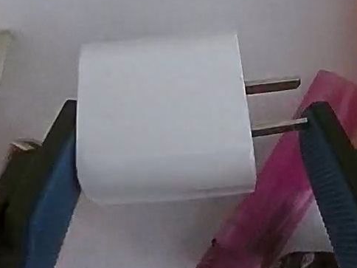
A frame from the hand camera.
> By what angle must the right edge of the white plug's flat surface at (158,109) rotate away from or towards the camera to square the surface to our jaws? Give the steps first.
Normal (right, down, forward): x=-0.13, y=-0.19, z=-0.97
Line between the fingertips: x=1.00, y=0.01, z=-0.02
Result: Turn it away from the camera by 6 deg
